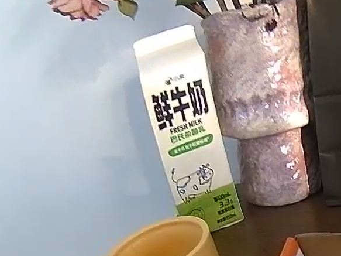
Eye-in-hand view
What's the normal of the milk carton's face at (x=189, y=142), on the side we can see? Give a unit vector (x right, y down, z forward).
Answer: x=0.10, y=0.14, z=-0.98
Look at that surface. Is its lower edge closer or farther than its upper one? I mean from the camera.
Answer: Farther
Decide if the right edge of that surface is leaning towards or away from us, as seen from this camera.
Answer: Away
